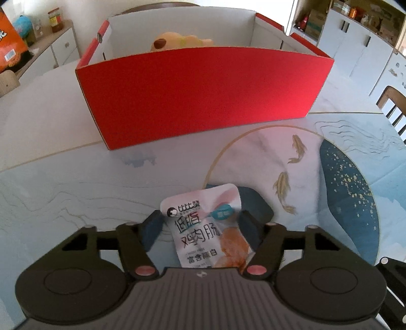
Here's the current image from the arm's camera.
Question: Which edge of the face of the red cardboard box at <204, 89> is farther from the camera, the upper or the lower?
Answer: lower

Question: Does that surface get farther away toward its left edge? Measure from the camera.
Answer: nope

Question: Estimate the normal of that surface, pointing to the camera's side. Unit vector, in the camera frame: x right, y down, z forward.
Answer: (0.28, 0.84, -0.47)

